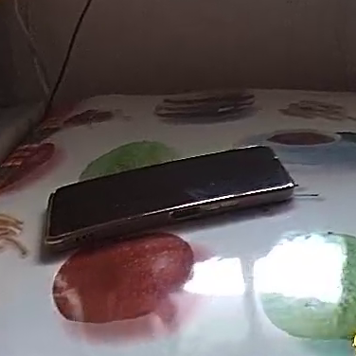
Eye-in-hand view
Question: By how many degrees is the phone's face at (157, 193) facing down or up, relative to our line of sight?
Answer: Up by 61 deg.

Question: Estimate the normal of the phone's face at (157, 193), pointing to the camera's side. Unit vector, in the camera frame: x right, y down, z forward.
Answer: (-0.13, -0.88, -0.46)

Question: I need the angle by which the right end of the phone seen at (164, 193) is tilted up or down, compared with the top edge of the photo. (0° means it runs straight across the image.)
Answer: Up by 13 deg.

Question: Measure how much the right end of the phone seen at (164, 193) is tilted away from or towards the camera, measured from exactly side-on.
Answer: Away from the camera by 3 deg.

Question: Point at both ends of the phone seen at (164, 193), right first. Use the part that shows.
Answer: (292, 168) and (39, 226)

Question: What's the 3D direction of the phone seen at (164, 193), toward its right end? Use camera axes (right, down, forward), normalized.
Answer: (0.98, -0.18, 0.08)

